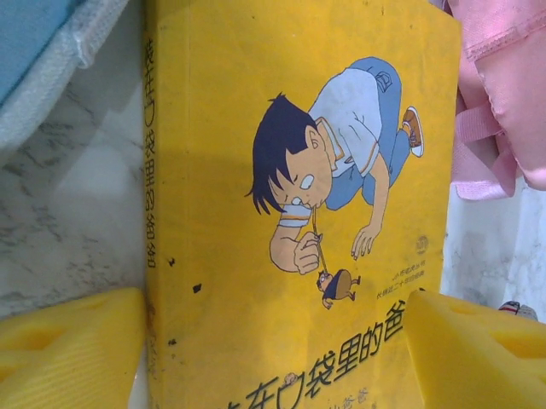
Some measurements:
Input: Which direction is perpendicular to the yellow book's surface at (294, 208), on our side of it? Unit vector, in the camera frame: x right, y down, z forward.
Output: x=0.60, y=0.13, z=-0.79
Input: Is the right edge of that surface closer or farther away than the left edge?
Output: farther away
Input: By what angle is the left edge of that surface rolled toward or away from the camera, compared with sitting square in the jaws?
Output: toward by 38°
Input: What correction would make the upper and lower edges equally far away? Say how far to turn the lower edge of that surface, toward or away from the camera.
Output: turn it toward the camera by 11°
